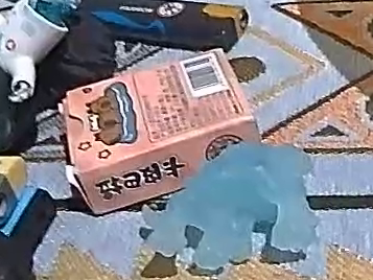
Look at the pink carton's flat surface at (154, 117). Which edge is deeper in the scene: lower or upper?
Upper.
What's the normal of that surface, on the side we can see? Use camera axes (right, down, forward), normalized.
[-0.20, -0.70, -0.68]
